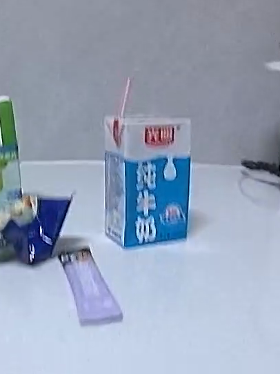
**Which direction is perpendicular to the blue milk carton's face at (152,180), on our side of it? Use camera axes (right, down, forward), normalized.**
[0.45, 0.22, -0.86]

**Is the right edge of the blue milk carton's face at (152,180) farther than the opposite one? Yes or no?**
yes

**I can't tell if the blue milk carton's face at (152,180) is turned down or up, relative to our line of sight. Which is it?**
down

